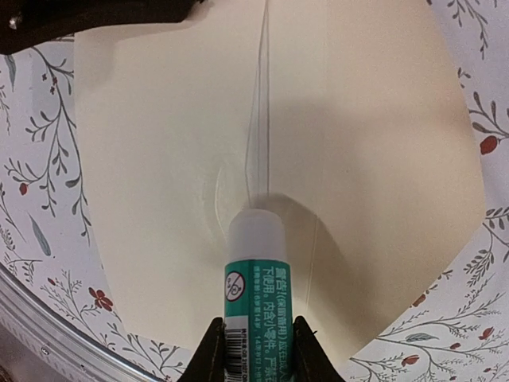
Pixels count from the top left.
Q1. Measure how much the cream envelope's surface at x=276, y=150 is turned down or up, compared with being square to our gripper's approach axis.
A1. 7 deg up

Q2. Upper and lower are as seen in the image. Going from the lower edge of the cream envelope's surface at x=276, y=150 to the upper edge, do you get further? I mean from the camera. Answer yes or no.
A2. no

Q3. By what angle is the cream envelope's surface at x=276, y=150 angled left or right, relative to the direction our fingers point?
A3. 8 deg left

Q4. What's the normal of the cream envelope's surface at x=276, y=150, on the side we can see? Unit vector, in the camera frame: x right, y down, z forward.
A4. [-0.14, 0.32, -0.94]

